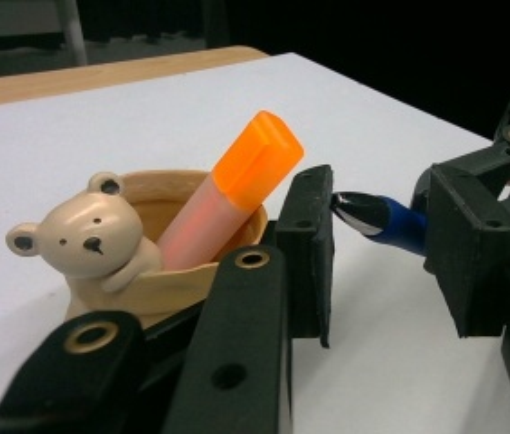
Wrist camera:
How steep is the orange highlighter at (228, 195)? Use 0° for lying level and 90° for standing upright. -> 58 degrees
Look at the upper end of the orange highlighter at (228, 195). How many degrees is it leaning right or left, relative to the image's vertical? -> right by 40 degrees
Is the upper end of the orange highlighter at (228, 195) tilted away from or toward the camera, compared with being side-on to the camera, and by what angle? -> toward by 28 degrees
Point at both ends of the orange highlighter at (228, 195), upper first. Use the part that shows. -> (287, 125) and (166, 269)
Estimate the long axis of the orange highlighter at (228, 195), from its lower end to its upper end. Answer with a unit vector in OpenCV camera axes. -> x=0.58, y=-0.67, z=-0.45
